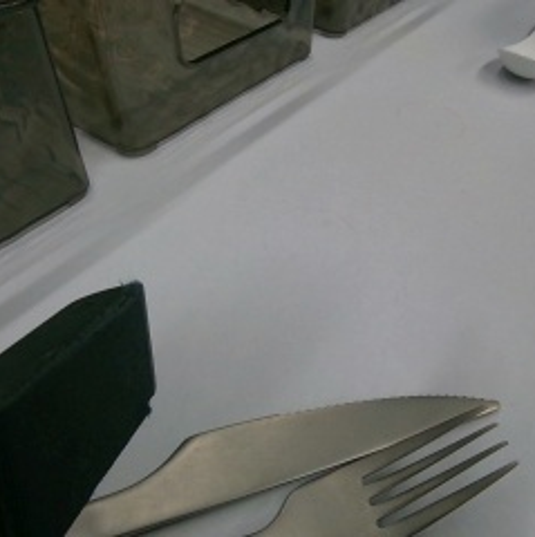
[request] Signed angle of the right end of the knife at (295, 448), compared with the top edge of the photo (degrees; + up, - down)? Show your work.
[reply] Ends: right (491, 387); left (66, 517)
Result: 17
